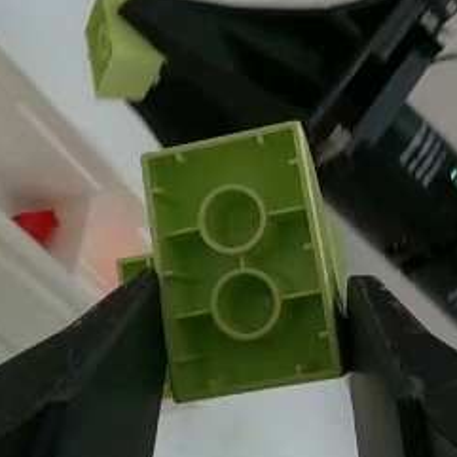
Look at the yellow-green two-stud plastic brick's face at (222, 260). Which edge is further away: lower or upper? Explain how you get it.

Normal (right, down, forward): x=-0.18, y=-0.19, z=-0.97
Result: Upper

